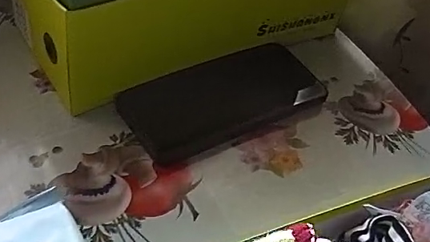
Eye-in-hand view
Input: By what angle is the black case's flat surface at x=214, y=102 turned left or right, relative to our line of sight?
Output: Right by 12 degrees
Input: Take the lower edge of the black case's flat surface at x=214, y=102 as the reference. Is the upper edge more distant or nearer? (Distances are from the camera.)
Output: More distant
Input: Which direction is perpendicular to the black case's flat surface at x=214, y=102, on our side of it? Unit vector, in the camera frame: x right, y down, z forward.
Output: [0.15, -0.65, -0.74]
